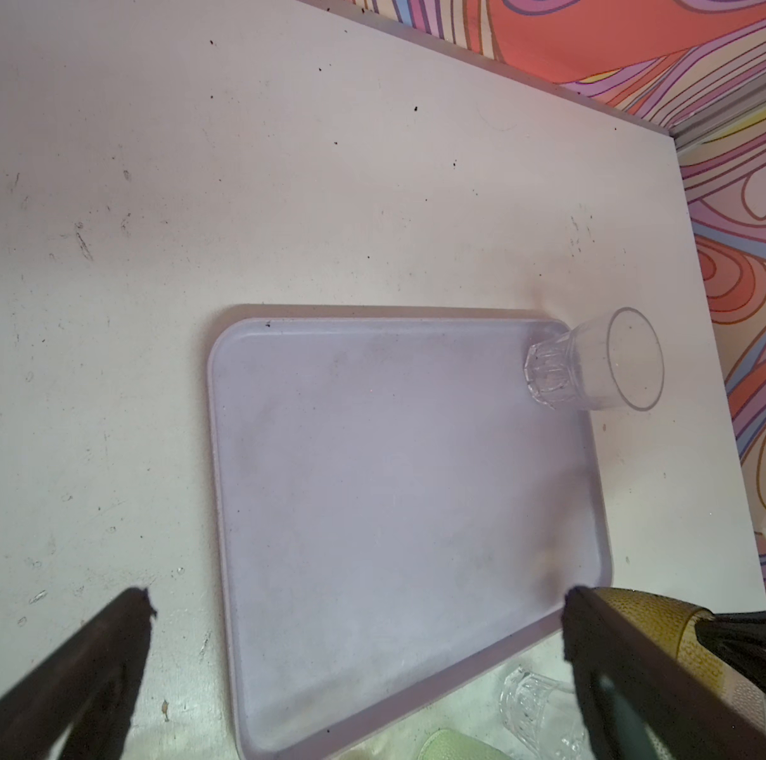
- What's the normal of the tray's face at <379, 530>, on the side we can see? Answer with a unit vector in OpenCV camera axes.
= [0.54, -0.12, -0.83]
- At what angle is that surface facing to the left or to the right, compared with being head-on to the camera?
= 32 deg to the right
